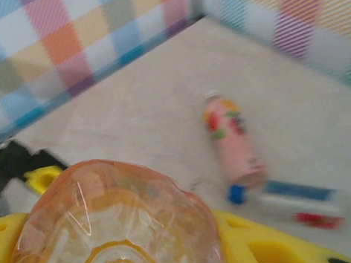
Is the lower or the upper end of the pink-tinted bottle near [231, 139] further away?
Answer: The upper end.
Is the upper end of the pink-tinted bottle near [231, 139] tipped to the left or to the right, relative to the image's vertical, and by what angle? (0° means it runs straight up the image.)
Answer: To the left by 22°.
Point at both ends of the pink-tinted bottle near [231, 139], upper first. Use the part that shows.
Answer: [213, 93] and [251, 187]
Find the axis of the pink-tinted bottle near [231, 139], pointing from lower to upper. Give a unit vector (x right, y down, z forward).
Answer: (-0.22, -0.81, 0.55)
